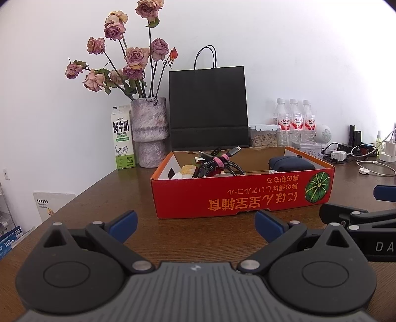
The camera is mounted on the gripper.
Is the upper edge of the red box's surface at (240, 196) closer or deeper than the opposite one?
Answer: closer
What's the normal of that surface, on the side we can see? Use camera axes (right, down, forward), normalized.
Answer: (0.00, 0.29, -0.96)
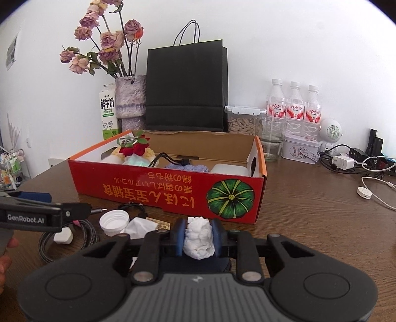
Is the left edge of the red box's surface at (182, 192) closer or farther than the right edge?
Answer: farther
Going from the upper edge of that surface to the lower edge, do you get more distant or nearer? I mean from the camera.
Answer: more distant
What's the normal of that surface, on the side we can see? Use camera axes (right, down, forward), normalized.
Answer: (-0.24, 0.39, -0.89)
